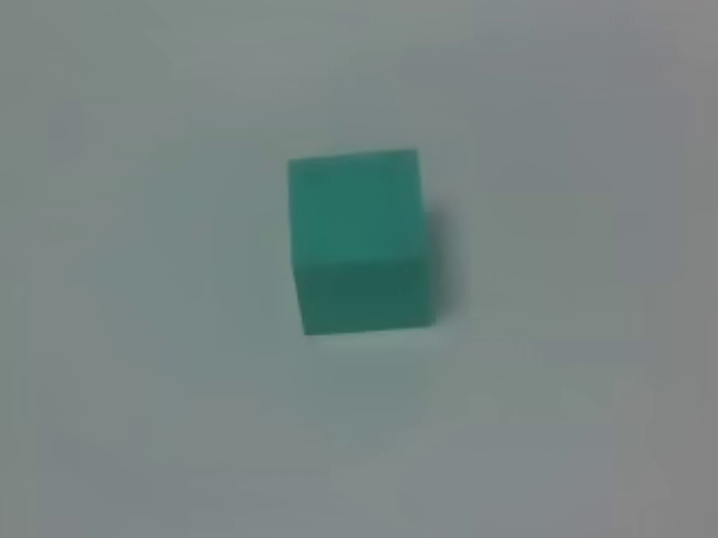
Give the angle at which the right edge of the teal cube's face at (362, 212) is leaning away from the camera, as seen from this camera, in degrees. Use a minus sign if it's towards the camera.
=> -5
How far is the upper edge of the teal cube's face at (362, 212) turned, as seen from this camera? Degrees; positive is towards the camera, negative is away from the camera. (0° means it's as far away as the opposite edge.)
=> -35
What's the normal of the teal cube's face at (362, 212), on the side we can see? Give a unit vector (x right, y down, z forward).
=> x=-0.08, y=-0.54, z=-0.84
